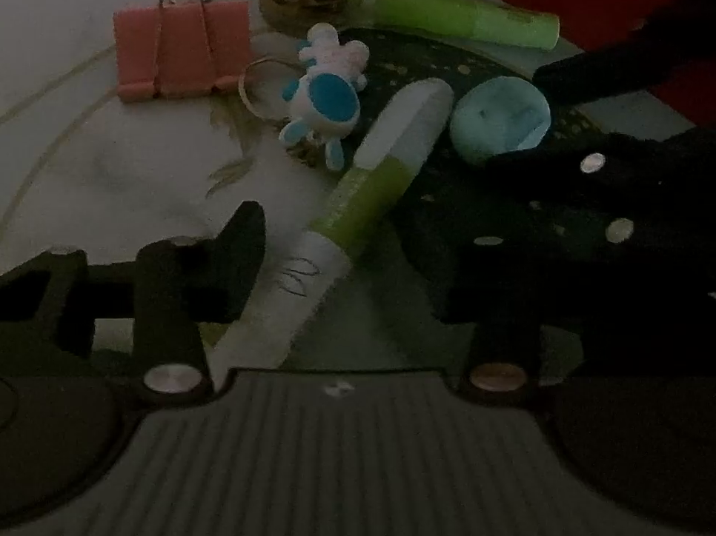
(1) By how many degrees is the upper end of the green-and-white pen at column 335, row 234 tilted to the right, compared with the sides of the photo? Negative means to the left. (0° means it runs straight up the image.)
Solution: 34
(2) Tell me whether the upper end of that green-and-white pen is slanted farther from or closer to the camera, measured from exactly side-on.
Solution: Farther.
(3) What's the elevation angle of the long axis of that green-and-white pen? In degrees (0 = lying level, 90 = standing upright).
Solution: 3°.
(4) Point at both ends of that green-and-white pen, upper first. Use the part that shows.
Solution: column 439, row 77 and column 227, row 386
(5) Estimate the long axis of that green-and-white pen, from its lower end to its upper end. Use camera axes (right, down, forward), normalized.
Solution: x=0.50, y=-0.79, z=0.34
